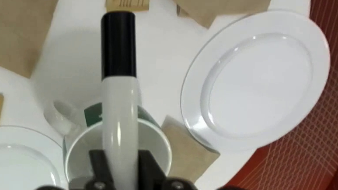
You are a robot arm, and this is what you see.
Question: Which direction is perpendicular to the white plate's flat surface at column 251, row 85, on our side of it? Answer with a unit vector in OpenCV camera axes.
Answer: x=0.32, y=0.41, z=-0.85

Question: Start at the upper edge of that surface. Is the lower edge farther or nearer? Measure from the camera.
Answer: Farther

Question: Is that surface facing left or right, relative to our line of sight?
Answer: Right

